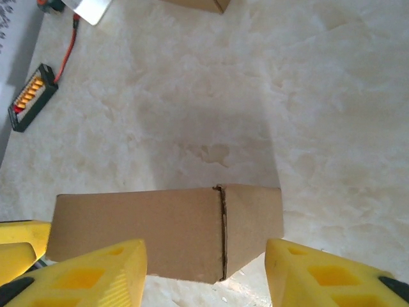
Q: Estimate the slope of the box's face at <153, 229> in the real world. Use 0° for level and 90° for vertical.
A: 7°
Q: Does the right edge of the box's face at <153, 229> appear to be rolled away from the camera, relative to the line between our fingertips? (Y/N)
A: N
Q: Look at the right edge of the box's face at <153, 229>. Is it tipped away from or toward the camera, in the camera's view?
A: toward
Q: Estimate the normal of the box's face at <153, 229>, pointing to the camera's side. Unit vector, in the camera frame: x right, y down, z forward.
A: [-0.47, -0.25, -0.85]
